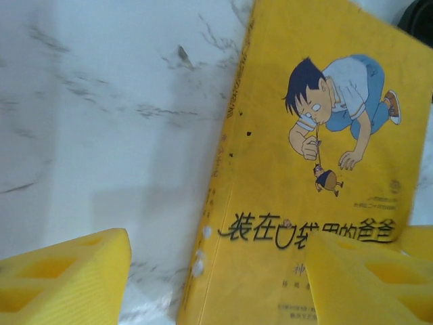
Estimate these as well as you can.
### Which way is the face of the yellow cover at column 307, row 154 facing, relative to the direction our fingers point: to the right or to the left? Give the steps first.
Normal (right, down, forward): (0.35, -0.02, -0.94)
Fingers: (0.02, -0.50, 0.87)
Result: to the right

